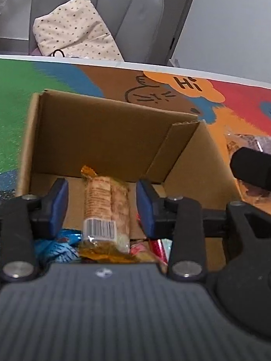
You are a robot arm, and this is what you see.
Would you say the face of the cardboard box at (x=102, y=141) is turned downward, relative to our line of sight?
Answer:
Yes.
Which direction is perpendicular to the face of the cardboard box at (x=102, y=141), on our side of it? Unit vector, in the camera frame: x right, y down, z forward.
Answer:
x=0.16, y=0.73, z=-0.66
